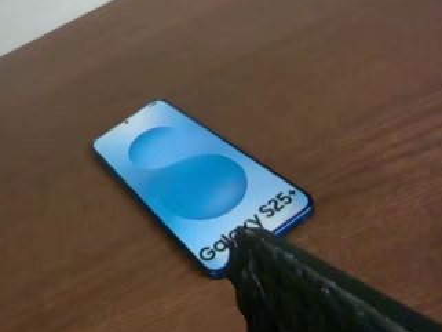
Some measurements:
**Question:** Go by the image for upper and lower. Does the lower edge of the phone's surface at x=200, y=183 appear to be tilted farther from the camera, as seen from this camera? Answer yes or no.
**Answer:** No

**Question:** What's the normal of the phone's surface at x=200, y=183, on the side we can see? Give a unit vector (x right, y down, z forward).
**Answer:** [-0.22, -0.67, -0.71]

